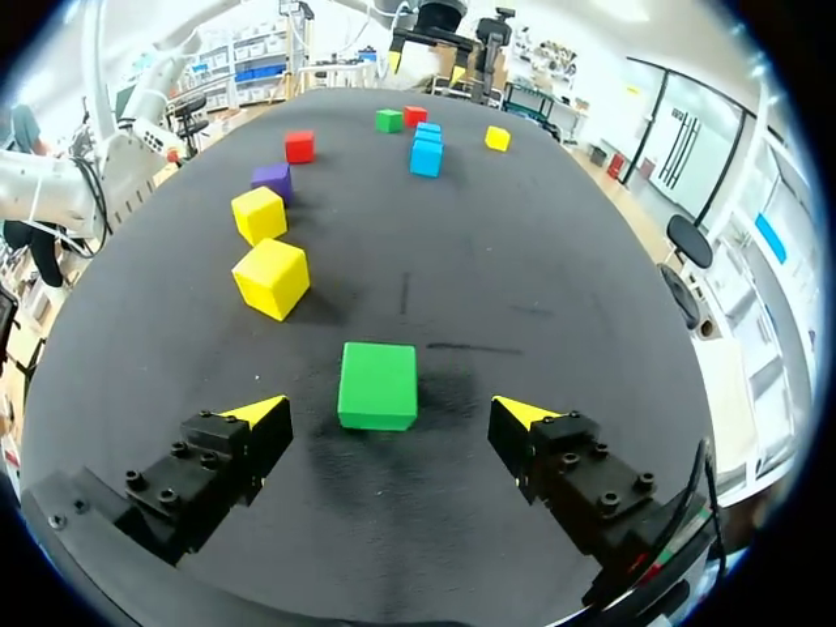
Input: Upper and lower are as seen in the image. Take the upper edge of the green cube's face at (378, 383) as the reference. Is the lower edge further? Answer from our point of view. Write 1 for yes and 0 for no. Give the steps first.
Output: Normal (right, down, forward): x=0.15, y=-0.56, z=-0.81
Result: 0
